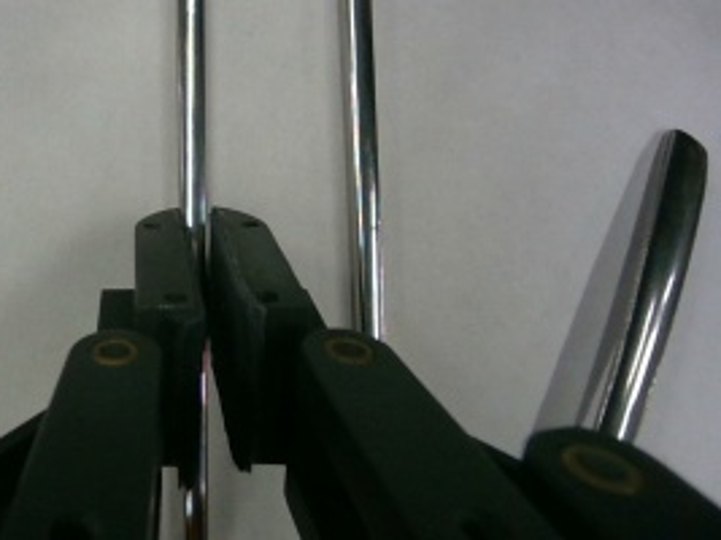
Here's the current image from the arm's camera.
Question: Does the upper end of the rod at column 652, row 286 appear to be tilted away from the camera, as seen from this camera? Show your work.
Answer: Ends: upper column 686, row 131; lower column 619, row 438
Axis, lower to upper (right, down, forward): [0.27, -0.95, 0.16]
Result: Yes

